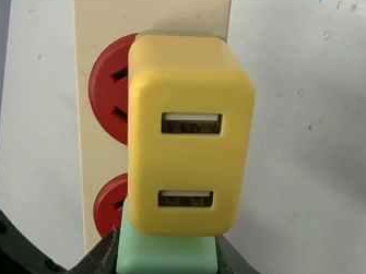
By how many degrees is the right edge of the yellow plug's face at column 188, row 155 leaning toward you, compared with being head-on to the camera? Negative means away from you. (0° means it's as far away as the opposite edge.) -3
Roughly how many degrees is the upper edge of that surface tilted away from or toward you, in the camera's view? Toward by 26°
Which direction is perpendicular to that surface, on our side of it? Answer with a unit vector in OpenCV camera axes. (0.04, 0.40, -0.92)
